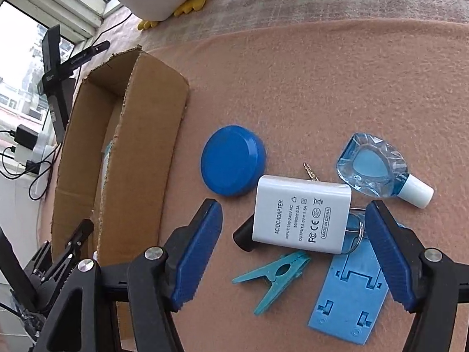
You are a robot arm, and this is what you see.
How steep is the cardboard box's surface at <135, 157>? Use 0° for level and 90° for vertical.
85°

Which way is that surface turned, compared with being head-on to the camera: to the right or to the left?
right

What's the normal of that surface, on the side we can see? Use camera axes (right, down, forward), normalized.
x=0.85, y=0.12, z=-0.52

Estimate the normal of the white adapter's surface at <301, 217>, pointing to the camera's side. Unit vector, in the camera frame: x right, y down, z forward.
x=-0.32, y=0.11, z=-0.94

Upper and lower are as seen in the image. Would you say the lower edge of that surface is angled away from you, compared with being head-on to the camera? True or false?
true

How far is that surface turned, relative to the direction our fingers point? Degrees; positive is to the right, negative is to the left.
-6

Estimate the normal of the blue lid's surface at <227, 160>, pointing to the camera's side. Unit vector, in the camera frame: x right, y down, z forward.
x=-0.56, y=-0.15, z=-0.82

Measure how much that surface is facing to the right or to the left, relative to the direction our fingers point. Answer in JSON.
{"direction": "left", "degrees": 25}

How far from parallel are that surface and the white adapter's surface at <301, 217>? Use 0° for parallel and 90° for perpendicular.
21°

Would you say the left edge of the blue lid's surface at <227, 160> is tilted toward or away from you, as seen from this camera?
away

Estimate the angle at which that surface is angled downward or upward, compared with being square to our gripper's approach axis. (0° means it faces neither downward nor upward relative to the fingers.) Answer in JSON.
{"direction": "up", "degrees": 32}

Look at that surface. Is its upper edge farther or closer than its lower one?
farther

